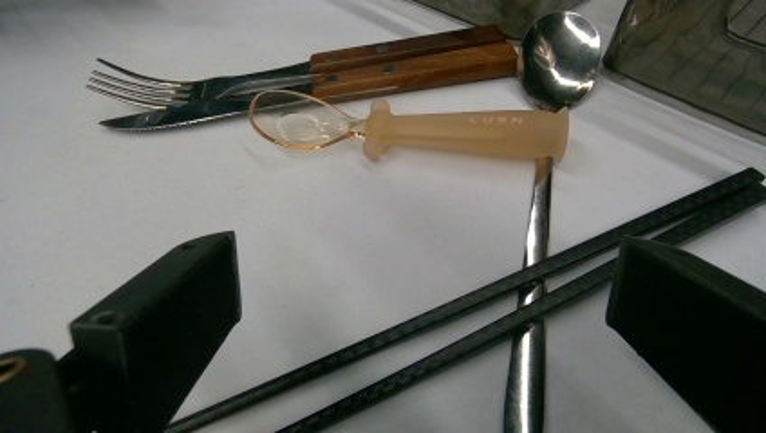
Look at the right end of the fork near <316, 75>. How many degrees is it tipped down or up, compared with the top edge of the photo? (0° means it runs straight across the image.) 7 degrees up
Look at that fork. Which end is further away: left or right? The left end
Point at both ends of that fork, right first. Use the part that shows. <515, 50> and <93, 104>
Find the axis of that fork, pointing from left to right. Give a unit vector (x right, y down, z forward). (0.99, -0.08, -0.12)
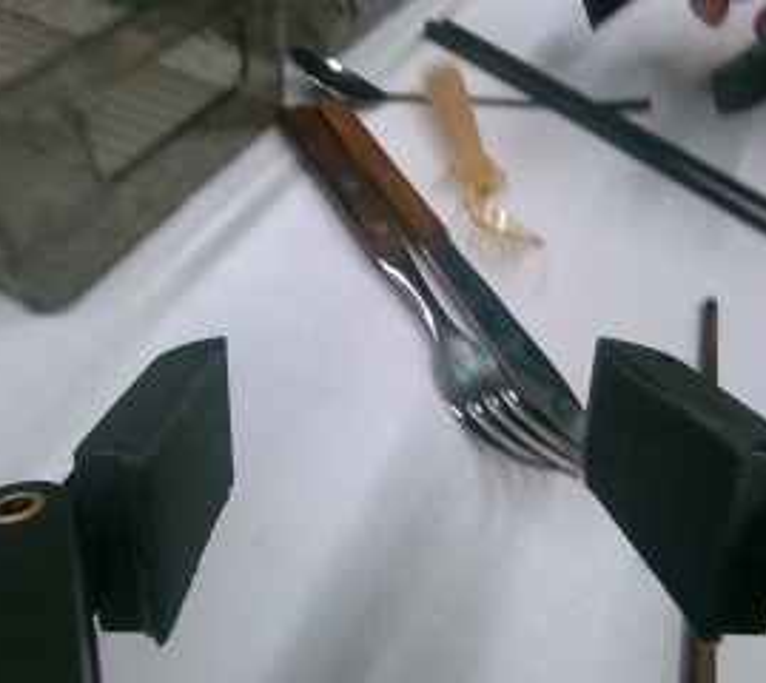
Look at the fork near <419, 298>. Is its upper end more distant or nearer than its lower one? More distant
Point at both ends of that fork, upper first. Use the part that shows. <289, 105> and <549, 492>
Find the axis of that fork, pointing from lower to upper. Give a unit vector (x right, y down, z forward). (-0.46, -0.76, 0.46)
